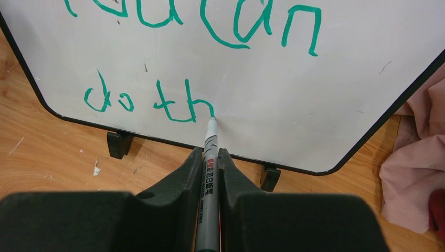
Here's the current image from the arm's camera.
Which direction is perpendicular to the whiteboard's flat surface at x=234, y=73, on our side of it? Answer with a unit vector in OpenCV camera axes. [-0.16, 0.66, -0.73]
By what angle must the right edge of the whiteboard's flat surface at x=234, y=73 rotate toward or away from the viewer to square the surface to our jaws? Turn it away from the viewer by 9°.
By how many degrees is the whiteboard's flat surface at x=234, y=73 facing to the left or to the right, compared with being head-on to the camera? Left by 8°.
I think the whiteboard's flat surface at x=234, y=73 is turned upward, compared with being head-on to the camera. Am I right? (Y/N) N
